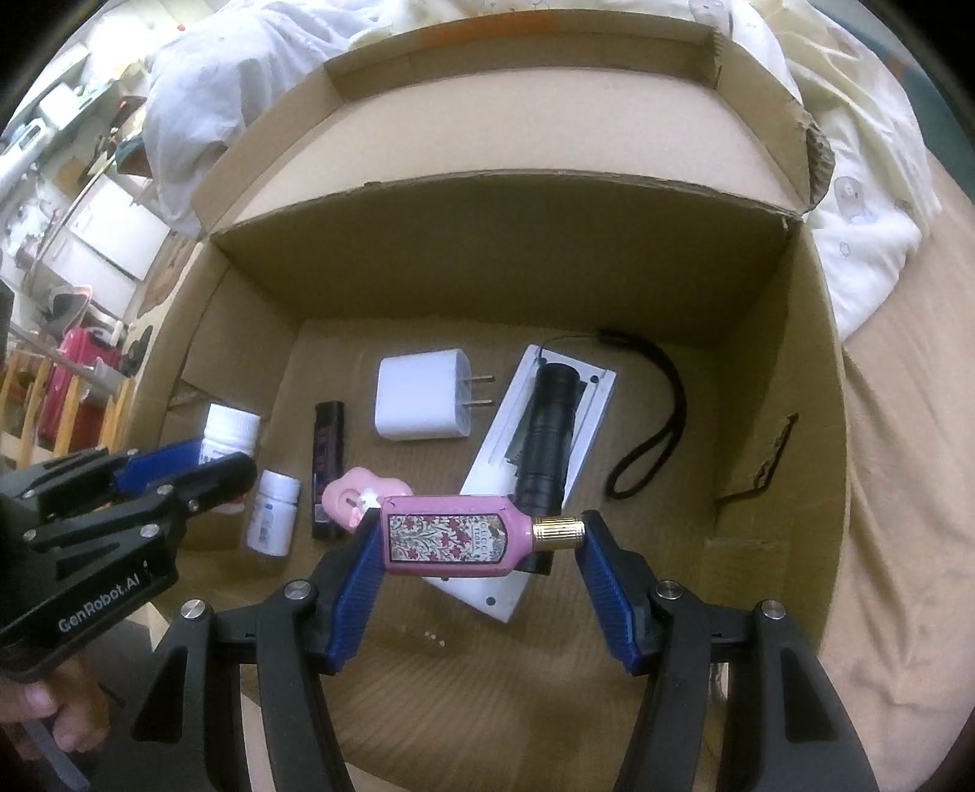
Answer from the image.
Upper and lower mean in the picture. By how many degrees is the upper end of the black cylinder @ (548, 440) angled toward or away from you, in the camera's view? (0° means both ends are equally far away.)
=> Away by 22 degrees.
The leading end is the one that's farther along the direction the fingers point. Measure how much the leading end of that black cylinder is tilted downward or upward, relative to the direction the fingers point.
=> Up by 52 degrees.
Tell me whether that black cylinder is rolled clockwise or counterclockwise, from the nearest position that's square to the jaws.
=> CW.
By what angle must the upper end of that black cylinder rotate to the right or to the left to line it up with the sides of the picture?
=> Turn it left by 9 degrees.
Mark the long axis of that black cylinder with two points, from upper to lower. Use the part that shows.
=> (559, 363) and (535, 516)
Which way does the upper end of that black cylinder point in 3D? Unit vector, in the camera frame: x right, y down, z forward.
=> (0.21, -0.87, 0.44)
